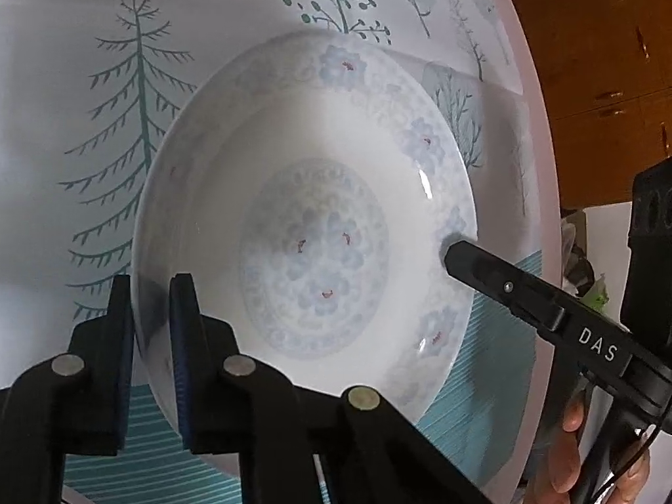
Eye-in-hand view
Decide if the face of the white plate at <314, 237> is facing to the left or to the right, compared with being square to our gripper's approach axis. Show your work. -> Normal (right, down, forward): (0.66, 0.10, -0.74)
Fingers: (-0.44, -0.41, 0.80)
Result: Right
